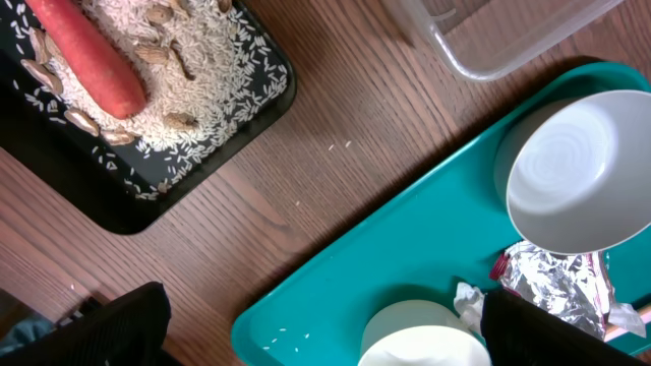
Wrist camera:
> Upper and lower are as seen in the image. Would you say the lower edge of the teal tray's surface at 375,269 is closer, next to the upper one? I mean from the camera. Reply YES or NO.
NO
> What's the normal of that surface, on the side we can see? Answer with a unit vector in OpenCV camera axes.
[0.00, 0.38, -0.92]
